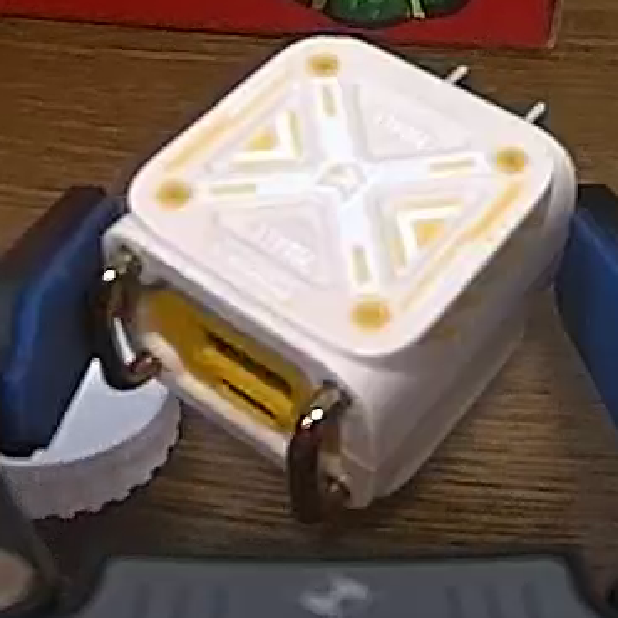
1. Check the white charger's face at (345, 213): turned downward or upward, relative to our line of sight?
Up.
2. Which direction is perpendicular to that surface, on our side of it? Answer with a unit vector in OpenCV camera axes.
(-0.03, -0.59, -0.81)
